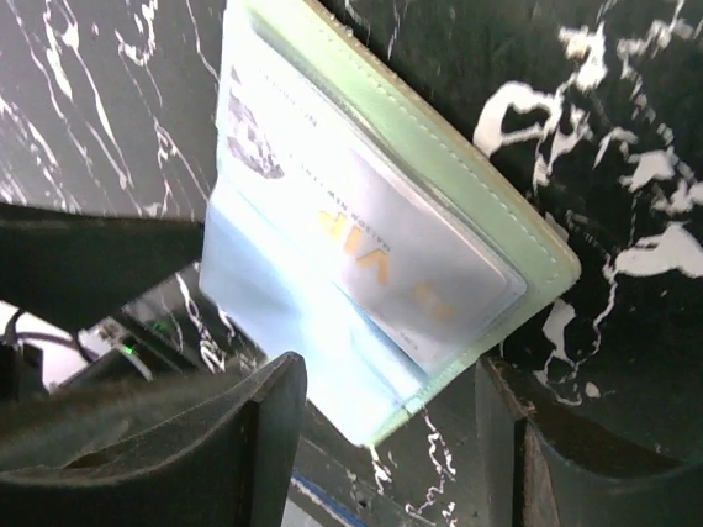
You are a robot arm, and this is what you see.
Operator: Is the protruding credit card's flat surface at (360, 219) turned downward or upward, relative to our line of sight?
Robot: Downward.
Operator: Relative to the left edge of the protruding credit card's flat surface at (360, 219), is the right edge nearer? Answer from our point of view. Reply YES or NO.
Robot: YES
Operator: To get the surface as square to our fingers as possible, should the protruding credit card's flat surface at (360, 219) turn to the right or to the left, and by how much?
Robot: Turn it to the right by 37°.
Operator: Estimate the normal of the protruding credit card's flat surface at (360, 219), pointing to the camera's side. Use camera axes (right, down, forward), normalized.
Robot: [-0.66, 0.50, -0.56]
